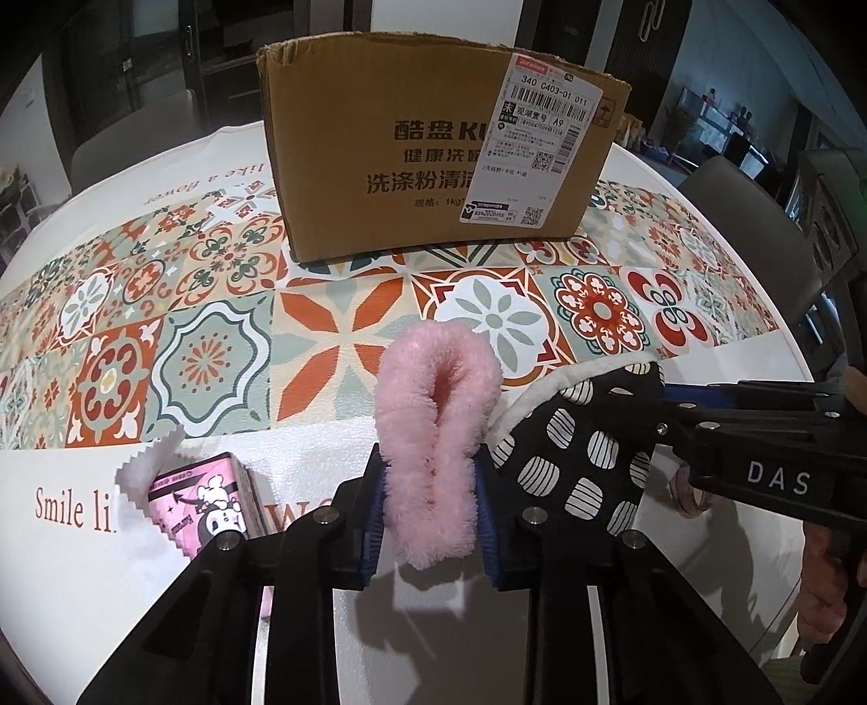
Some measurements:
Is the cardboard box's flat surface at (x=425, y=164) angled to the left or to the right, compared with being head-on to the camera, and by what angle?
18 deg right
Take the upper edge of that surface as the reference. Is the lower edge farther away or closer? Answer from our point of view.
farther away
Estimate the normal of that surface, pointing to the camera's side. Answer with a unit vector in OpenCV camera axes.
[0.29, 0.80, -0.52]
